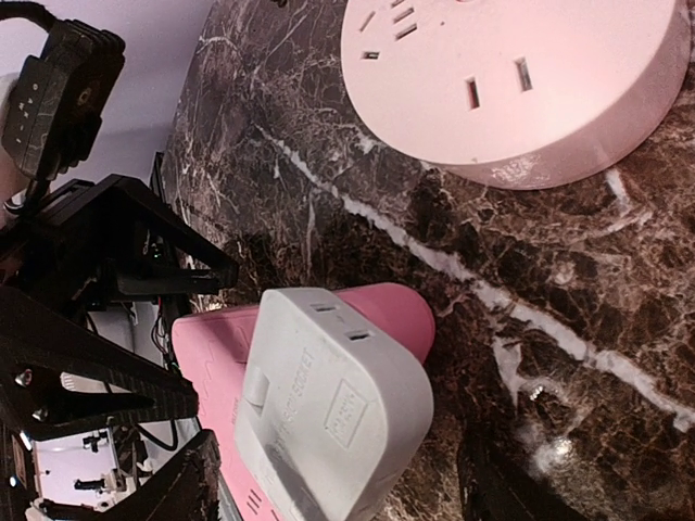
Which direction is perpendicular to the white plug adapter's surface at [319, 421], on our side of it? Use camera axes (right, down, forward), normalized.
[-0.72, -0.03, -0.69]
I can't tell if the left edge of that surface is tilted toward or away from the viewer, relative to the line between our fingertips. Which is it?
away
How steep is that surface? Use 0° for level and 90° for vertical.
3 deg
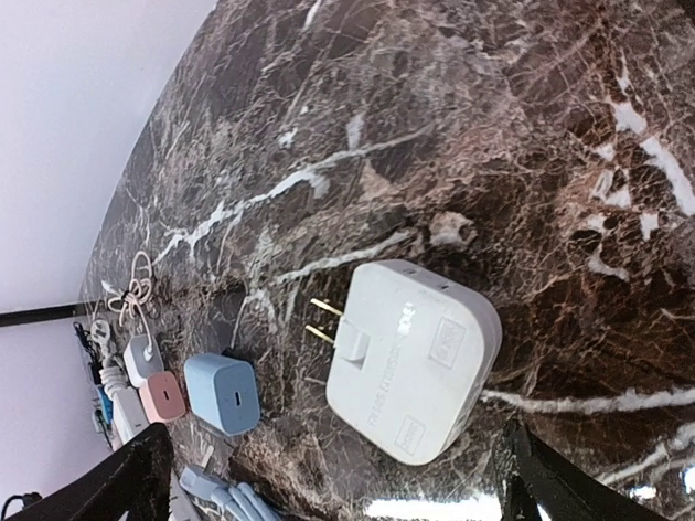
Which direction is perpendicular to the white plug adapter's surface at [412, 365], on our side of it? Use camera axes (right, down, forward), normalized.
[-0.66, 0.08, -0.75]
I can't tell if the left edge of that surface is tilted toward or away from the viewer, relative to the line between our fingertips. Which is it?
away
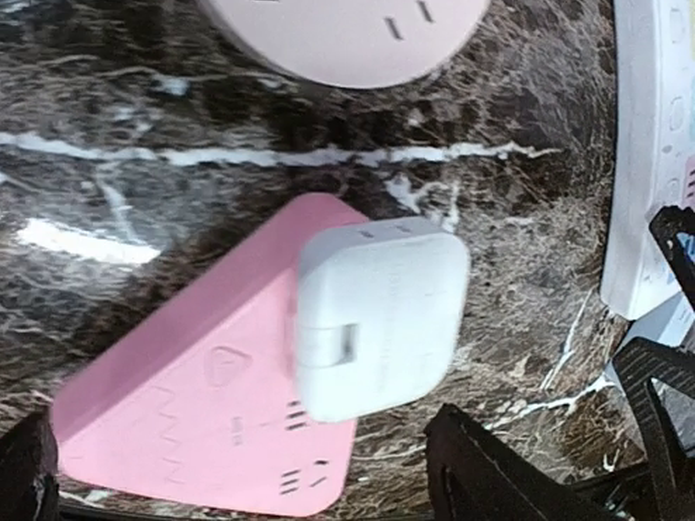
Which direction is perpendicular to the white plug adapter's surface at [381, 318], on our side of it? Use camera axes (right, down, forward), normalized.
[0.41, 0.39, -0.82]
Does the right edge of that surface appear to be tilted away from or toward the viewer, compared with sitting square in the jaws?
away
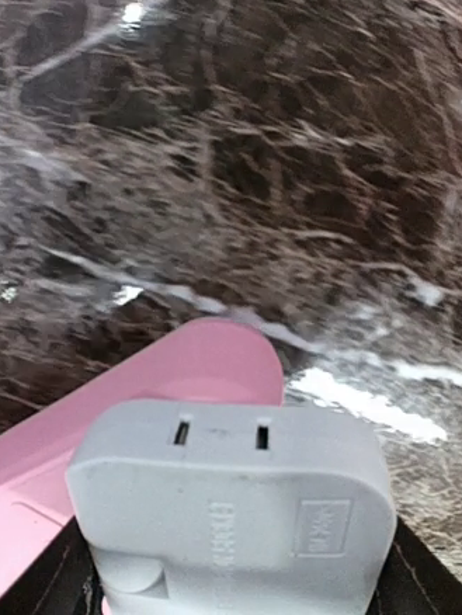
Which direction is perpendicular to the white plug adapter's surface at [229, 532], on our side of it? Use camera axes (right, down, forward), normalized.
[-0.10, 0.38, -0.92]
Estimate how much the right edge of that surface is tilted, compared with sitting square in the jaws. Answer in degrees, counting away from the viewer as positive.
-7
